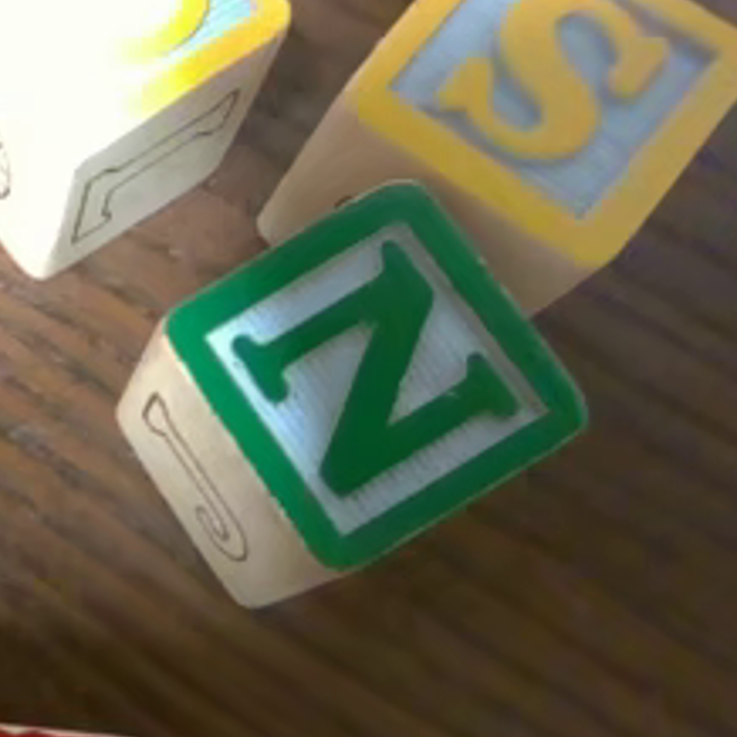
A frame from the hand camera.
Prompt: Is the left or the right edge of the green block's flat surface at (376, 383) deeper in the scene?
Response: Right.

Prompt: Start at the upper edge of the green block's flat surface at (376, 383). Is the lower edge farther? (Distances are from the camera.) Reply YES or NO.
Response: NO

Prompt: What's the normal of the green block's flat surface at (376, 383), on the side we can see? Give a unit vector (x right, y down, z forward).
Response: x=0.32, y=-0.31, z=-0.90

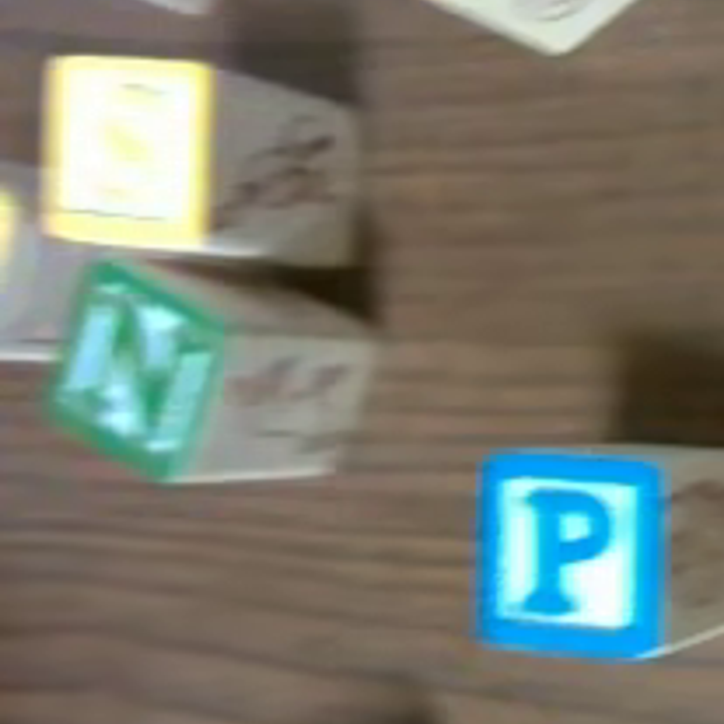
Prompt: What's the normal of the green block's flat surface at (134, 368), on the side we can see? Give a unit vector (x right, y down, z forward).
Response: x=-0.70, y=-0.01, z=-0.72

